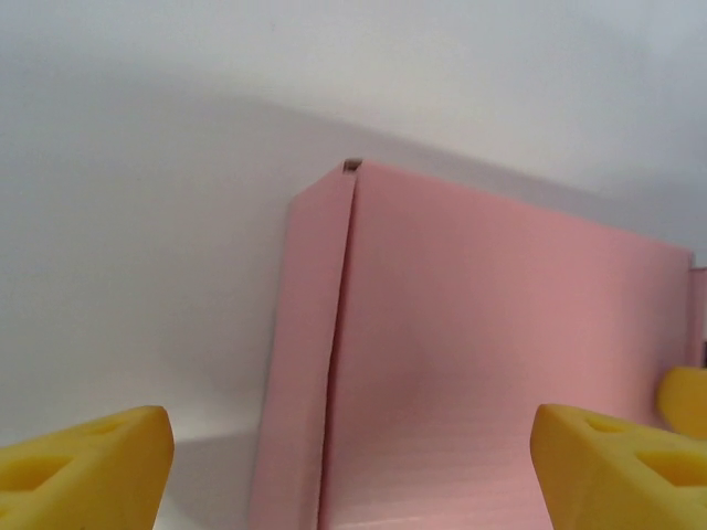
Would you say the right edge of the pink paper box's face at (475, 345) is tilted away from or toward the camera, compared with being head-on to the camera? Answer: away
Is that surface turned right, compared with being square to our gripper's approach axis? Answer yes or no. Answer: yes
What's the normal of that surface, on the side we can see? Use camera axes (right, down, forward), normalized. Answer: [0.43, -0.04, -0.90]
